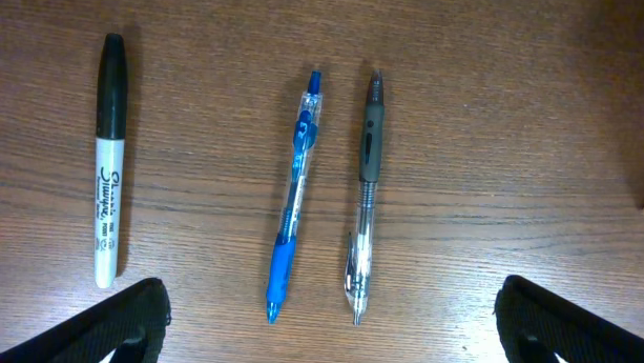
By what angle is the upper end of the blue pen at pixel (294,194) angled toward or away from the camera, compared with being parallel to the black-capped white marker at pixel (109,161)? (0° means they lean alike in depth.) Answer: Toward the camera by 1 degree
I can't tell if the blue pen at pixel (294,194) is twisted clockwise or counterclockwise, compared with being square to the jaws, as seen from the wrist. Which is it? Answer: Clockwise
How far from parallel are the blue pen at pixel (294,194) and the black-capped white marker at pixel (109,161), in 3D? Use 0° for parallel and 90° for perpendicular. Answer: 1 degree
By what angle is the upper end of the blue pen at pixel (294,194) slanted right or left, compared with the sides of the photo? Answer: Right by 10 degrees
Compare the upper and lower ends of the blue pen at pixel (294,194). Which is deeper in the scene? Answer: The lower end
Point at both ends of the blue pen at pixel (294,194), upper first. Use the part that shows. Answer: (316,71) and (271,323)
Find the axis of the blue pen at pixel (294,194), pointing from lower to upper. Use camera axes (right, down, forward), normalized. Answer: [0.19, -0.95, -0.25]
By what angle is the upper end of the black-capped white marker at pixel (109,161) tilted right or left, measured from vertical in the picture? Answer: Right by 3 degrees
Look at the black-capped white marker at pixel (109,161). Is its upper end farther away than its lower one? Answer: No
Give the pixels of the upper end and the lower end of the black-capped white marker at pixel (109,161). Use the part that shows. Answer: (116,34) and (103,287)
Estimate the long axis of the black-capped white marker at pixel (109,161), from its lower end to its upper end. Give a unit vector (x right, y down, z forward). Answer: [0.18, -0.96, -0.23]
